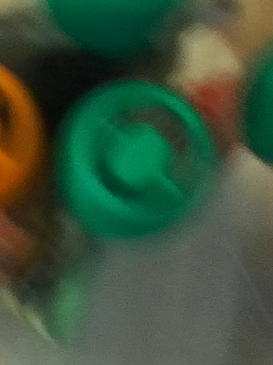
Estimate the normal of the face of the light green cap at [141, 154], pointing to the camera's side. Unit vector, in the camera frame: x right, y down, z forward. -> x=0.24, y=-0.19, z=-0.95
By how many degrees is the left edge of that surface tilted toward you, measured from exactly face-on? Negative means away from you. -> 15
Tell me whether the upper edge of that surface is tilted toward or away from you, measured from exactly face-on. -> Away from me
